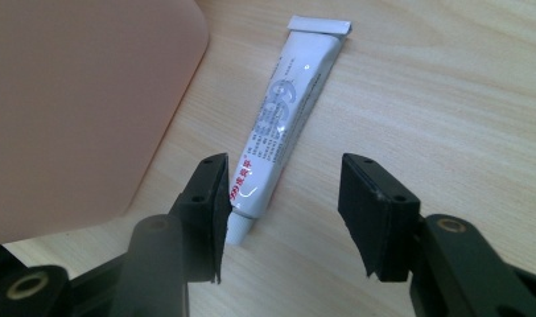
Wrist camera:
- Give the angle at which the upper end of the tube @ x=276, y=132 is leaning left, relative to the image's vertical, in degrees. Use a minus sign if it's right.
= -22
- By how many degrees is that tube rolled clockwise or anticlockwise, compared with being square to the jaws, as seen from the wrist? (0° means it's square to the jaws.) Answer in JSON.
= {"direction": "clockwise", "degrees": 23}
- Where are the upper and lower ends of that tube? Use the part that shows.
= x=325, y=11 and x=231, y=244
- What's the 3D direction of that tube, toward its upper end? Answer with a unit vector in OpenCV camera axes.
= [0.37, -0.93, 0.01]
